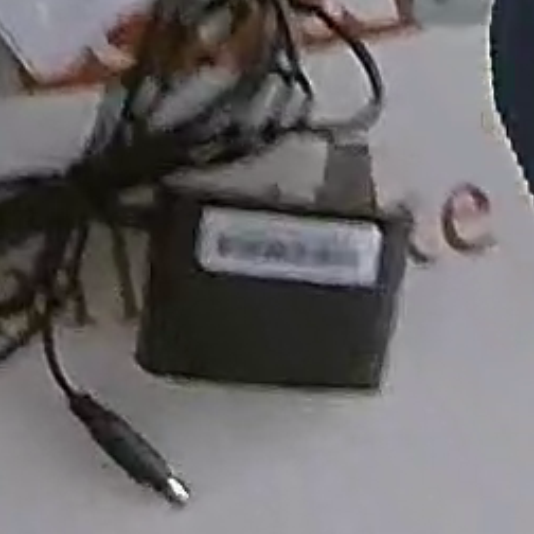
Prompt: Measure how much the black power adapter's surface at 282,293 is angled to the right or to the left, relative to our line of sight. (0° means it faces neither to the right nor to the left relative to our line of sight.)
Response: 12° to the right

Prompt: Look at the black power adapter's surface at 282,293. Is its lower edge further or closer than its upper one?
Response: further

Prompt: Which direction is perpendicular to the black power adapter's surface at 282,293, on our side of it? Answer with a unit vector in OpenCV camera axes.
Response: (0.19, 0.23, -0.96)

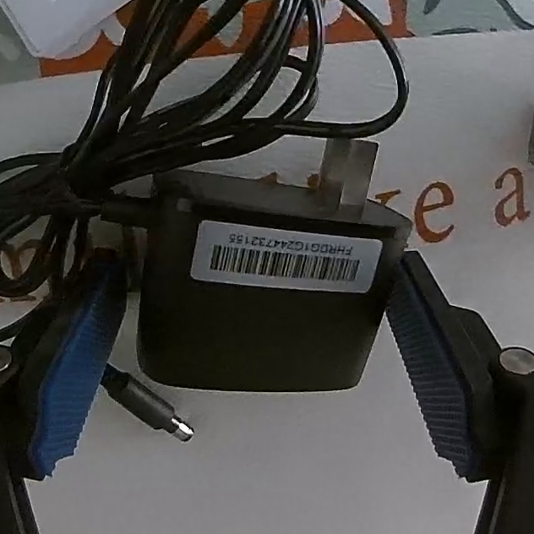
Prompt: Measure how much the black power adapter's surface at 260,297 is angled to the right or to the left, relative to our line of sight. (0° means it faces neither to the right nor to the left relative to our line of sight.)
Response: 13° to the right

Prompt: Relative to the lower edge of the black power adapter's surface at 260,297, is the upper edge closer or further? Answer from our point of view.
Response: closer

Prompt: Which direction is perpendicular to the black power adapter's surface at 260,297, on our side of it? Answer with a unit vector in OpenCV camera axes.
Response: (0.21, 0.44, -0.87)

